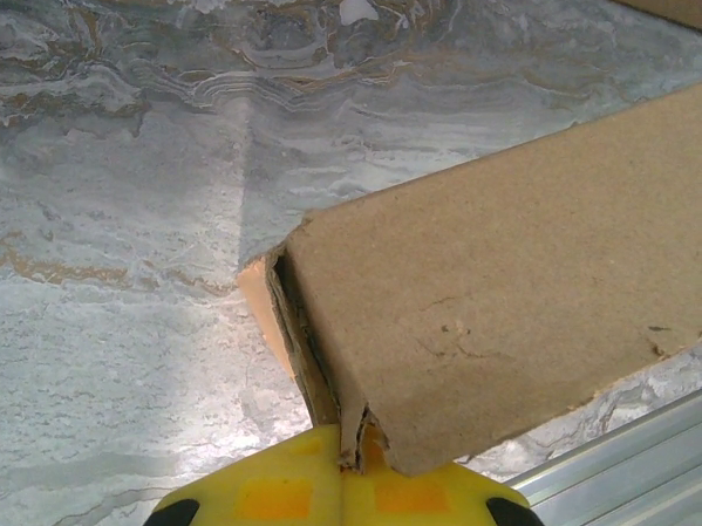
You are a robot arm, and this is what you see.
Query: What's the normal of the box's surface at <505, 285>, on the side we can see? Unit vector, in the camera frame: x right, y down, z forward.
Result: [0.09, -0.44, -0.89]
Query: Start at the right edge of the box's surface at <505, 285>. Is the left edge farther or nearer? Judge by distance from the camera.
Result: Nearer
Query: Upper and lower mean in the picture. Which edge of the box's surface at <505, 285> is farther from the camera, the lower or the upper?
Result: Upper
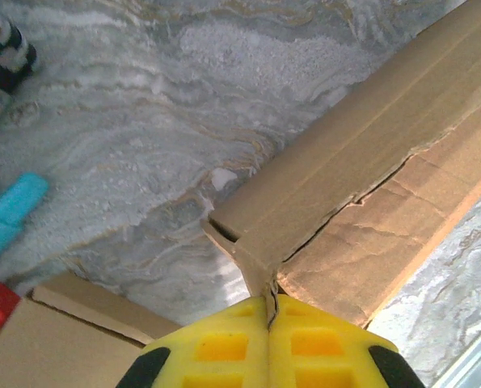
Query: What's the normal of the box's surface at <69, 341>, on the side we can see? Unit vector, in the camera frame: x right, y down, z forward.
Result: [0.13, 0.03, -0.99]
